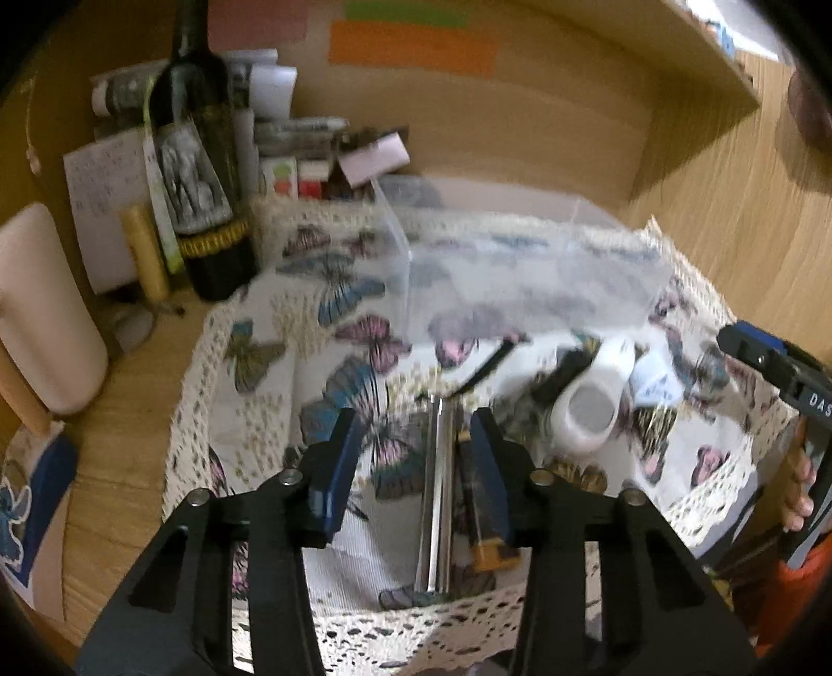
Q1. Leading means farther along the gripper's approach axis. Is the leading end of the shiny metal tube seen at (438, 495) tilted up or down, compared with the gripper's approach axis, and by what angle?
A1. 26 degrees up

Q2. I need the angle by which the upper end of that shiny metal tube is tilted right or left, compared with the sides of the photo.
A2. 4 degrees right

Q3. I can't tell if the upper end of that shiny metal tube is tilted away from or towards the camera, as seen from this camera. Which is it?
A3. Away

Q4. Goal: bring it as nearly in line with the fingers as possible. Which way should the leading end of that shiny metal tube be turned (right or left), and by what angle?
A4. Turn it 6 degrees left

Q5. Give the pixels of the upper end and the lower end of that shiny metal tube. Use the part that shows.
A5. (444, 396) and (431, 593)

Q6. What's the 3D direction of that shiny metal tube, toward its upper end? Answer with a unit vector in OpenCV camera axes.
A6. (0.09, -0.66, 0.74)

